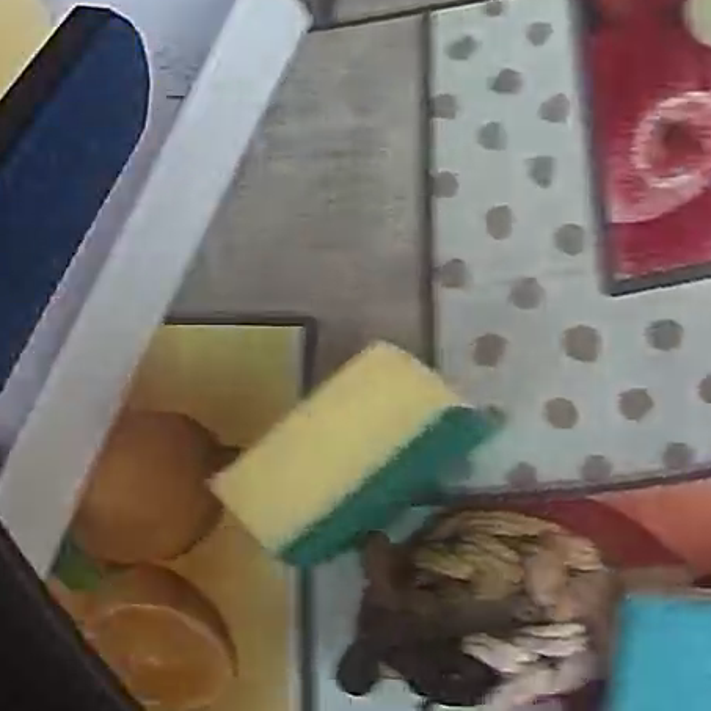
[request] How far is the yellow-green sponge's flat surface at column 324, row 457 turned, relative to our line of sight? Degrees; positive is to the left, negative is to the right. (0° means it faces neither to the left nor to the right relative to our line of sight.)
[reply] 22
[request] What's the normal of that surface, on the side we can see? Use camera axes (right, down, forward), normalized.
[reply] x=-0.34, y=-0.16, z=-0.93
